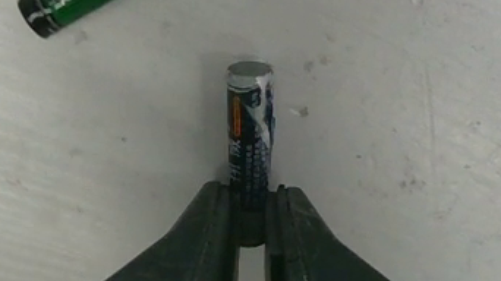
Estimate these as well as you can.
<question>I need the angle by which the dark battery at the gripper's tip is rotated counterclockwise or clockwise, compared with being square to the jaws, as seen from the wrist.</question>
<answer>0°</answer>
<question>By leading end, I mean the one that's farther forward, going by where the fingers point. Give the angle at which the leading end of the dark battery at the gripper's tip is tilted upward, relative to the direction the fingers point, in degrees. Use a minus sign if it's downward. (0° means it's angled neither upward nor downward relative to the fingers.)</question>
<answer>62</answer>
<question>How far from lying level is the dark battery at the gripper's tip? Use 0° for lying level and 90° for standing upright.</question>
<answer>2°</answer>
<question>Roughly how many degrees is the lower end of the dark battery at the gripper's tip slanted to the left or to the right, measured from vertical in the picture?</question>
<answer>1° right</answer>
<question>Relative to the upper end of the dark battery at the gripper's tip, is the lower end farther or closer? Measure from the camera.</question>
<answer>farther</answer>
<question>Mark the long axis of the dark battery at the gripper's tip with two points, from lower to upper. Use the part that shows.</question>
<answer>(250, 211) and (249, 62)</answer>
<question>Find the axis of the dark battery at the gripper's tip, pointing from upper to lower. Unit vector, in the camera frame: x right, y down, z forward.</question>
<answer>[0.01, 0.92, 0.40]</answer>
